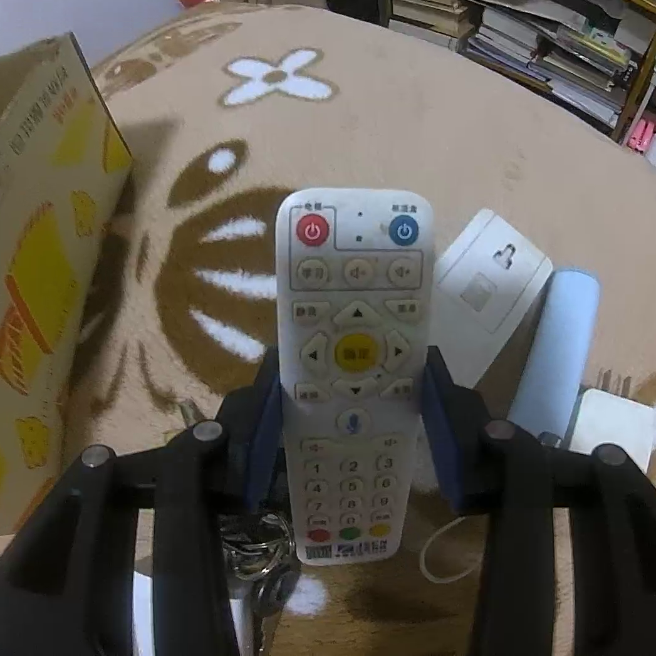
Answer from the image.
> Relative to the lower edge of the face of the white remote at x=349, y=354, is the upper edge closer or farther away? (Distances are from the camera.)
Closer.
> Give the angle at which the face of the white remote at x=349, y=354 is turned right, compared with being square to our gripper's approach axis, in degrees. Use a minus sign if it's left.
5
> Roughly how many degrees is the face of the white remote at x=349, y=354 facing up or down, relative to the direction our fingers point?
Up by 10 deg.
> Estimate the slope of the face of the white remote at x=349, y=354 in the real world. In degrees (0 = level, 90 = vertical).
35 deg.
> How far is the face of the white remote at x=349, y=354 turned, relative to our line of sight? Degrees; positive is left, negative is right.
-6
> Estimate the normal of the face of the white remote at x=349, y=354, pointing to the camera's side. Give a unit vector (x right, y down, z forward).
[0.04, 0.26, -0.96]
